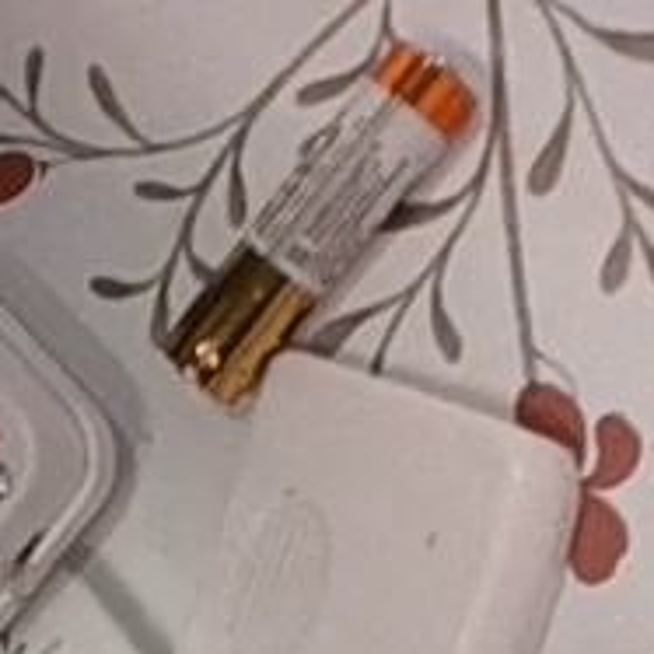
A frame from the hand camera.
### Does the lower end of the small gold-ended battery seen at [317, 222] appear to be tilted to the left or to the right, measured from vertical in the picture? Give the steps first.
Ends: lower [192, 381]; upper [442, 64]
Result: left

